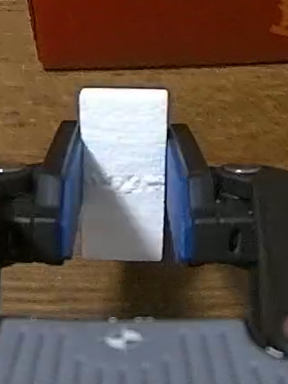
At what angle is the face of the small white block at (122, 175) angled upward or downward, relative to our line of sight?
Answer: Downward by 3°
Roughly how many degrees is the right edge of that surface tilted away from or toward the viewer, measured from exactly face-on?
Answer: Toward the viewer by 4°
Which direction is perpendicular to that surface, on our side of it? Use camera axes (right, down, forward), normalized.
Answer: x=-0.04, y=0.08, z=-1.00
